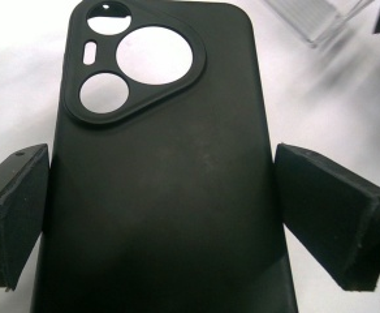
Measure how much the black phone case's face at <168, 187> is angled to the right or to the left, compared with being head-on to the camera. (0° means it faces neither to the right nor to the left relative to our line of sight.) 6° to the right
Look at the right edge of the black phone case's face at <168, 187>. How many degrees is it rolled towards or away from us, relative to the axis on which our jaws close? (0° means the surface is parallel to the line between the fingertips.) 2° towards us
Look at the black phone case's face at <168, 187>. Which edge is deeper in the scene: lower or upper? The upper edge
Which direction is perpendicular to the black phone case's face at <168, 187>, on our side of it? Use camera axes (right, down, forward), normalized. x=0.16, y=-0.32, z=-0.93
